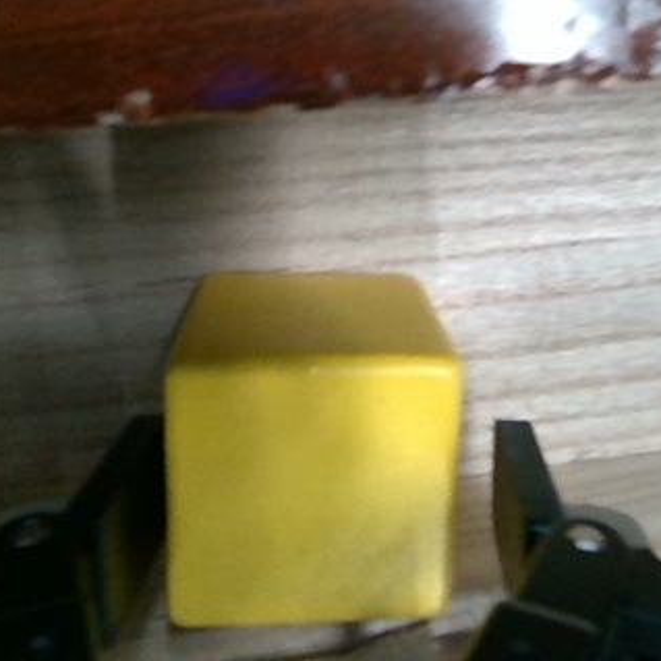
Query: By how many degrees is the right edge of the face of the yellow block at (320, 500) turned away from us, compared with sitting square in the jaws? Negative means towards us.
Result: 5
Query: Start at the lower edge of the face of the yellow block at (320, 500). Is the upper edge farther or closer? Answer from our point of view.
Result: closer
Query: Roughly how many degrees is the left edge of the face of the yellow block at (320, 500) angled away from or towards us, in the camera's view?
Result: towards us by 1°
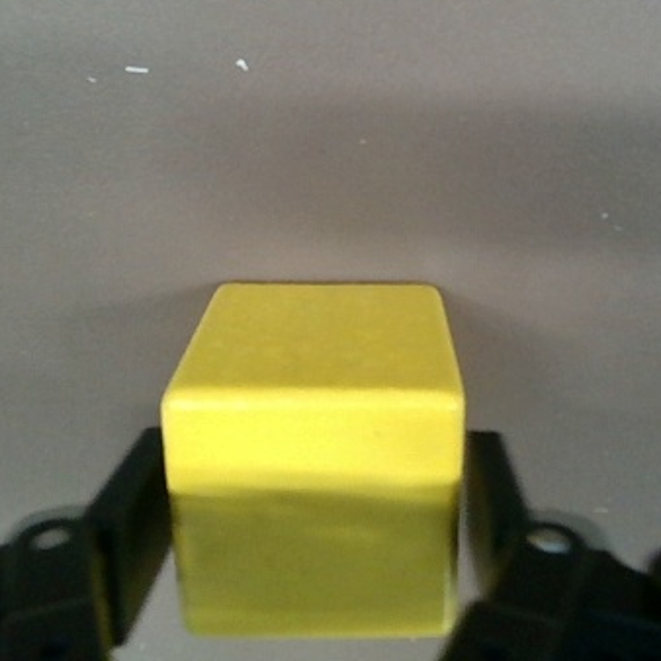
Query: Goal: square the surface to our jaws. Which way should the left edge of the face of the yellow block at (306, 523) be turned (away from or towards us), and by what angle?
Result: 0°
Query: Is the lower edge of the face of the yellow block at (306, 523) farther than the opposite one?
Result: yes
